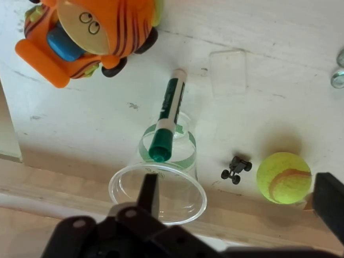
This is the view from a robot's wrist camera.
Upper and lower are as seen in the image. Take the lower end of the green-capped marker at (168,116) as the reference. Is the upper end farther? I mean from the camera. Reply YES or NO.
YES
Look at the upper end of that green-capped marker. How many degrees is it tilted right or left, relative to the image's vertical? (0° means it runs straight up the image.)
right by 13°
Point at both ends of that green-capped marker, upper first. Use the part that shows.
(179,69) and (157,162)
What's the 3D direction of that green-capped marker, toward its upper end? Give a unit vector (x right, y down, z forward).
x=0.14, y=-0.66, z=0.74
